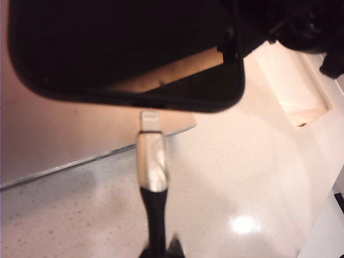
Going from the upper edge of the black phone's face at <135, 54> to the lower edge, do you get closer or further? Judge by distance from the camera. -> closer
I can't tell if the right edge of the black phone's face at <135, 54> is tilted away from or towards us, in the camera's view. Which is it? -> away from us
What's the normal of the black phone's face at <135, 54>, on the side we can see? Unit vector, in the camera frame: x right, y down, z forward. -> x=0.35, y=-0.20, z=-0.91
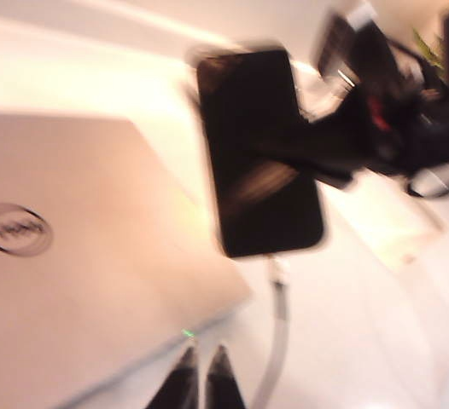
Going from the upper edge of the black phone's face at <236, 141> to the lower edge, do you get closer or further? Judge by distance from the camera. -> closer
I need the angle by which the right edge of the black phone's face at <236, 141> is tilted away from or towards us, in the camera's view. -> away from us by 8°
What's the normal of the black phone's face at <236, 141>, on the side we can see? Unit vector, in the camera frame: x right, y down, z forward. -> x=0.10, y=-0.08, z=-0.99
